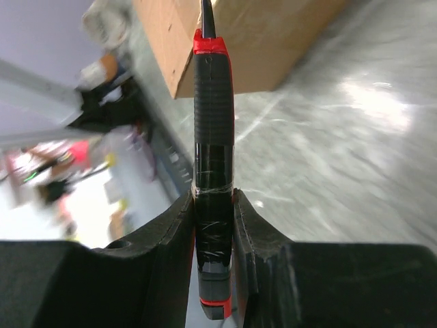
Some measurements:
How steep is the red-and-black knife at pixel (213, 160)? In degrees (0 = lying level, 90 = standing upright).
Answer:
6°
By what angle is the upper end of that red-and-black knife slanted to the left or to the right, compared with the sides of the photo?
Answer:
left by 1°
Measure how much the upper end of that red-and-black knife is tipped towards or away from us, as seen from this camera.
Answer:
towards by 10°
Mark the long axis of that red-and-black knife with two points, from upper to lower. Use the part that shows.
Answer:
(210, 0) and (216, 319)
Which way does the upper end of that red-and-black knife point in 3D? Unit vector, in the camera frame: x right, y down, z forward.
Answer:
[-0.02, -0.99, -0.13]
